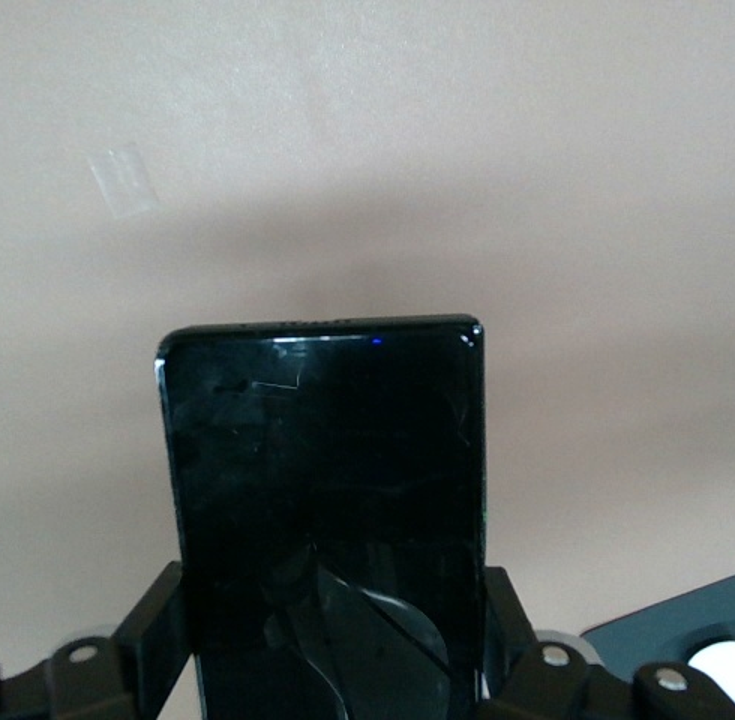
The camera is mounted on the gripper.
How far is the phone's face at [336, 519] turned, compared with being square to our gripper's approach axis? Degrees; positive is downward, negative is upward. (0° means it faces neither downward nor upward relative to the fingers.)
6
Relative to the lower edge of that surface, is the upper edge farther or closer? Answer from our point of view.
closer
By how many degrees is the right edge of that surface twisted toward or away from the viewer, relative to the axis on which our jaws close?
2° toward the viewer
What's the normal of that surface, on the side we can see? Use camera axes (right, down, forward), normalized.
(-0.05, 0.17, -0.98)
